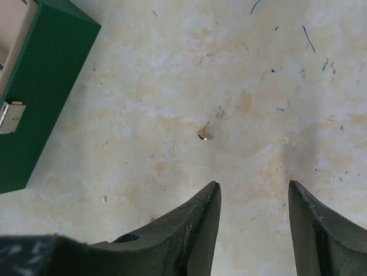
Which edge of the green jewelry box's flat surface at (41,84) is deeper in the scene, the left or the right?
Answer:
Right.
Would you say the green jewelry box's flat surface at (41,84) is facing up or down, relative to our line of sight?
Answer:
Down.
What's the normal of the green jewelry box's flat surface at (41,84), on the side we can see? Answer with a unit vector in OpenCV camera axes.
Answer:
[0.71, 0.60, -0.37]
